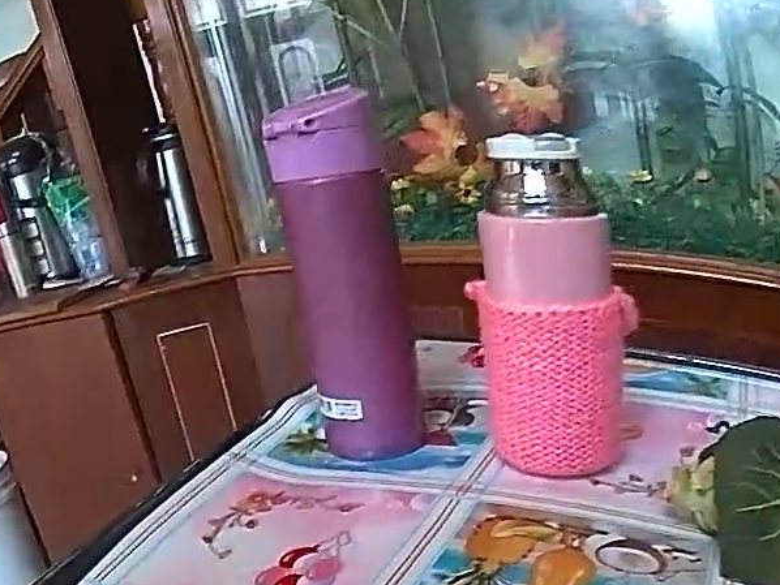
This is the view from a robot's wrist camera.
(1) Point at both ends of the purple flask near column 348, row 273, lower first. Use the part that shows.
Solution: column 378, row 458 and column 311, row 93
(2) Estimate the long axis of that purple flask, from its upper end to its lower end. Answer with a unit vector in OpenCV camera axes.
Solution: (0.12, 0.97, 0.19)
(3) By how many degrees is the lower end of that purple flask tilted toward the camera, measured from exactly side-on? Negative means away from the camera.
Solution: -10
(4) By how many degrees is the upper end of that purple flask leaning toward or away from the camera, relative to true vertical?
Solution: Away by 1 deg
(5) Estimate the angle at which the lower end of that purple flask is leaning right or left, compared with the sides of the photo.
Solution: Right by 10 deg
